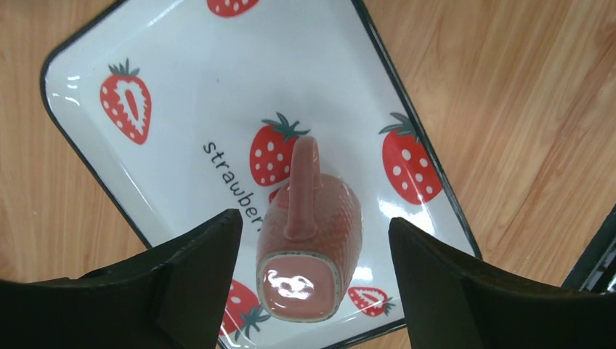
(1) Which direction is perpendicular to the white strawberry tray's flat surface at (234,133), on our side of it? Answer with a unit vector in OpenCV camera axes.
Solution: (-0.11, 0.28, -0.95)
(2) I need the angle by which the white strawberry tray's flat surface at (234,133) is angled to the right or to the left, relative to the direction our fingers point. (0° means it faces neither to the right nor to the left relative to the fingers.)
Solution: left by 5 deg
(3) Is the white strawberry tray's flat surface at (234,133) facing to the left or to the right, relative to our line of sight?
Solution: left
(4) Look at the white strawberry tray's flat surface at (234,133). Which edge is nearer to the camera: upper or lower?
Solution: upper
